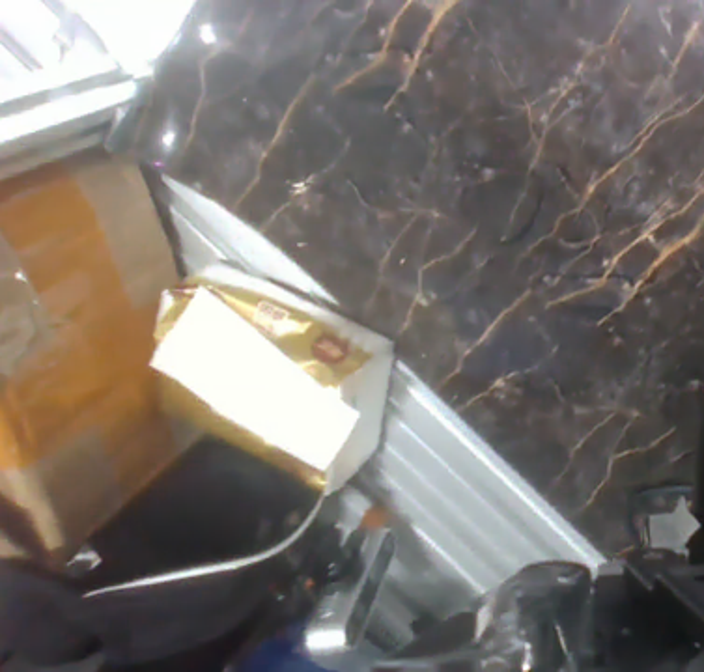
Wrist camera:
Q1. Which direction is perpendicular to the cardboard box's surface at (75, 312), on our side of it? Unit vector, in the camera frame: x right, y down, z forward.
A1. [0.83, 0.15, -0.54]

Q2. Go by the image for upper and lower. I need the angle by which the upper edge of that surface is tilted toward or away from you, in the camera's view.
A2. Toward me by 10 degrees.

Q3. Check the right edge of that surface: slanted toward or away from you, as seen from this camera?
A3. Away from me.

